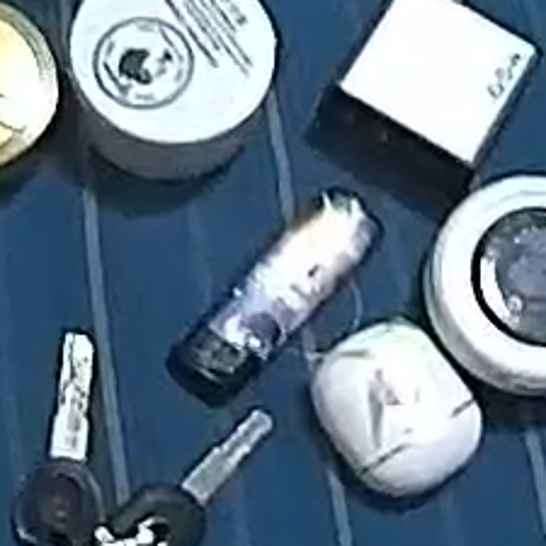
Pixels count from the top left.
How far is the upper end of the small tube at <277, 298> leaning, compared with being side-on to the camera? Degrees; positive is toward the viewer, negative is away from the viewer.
-15
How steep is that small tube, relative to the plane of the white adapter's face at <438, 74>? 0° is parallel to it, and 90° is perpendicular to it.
1°
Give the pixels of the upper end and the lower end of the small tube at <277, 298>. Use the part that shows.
<361, 203> and <191, 391>
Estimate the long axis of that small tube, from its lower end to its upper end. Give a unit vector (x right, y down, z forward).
(0.64, -0.72, 0.27)
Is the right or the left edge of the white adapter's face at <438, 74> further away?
The right edge
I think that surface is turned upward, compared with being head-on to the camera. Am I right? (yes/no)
Yes
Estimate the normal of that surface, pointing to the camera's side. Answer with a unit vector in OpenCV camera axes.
(0.12, -0.27, -0.95)
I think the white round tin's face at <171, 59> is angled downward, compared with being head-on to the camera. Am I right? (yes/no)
No
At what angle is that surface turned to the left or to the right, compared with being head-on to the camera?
To the right by 3°
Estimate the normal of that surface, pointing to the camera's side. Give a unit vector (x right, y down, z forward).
(0.11, -0.26, -0.96)
